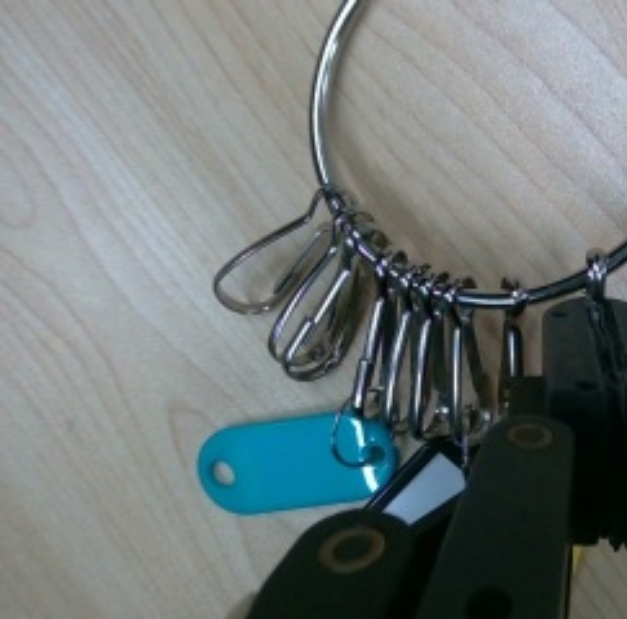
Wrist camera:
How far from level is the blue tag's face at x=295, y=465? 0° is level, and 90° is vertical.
1 degree

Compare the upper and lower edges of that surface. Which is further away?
lower

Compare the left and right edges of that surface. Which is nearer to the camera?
right

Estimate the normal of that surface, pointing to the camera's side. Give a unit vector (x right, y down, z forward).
x=-0.41, y=0.12, z=-0.91

